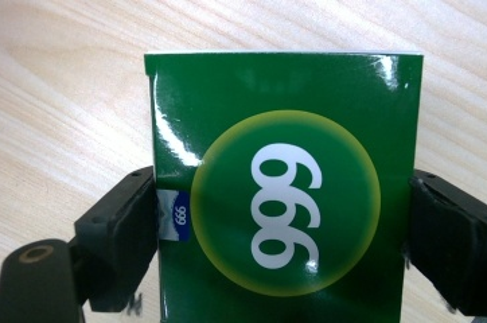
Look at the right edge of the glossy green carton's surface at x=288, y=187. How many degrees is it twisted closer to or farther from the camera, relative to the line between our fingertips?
Closer to the camera by 1 degree

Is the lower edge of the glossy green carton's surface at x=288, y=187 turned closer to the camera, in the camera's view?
No

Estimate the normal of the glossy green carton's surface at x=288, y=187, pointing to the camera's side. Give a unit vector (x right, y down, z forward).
[-0.03, 0.15, -0.99]

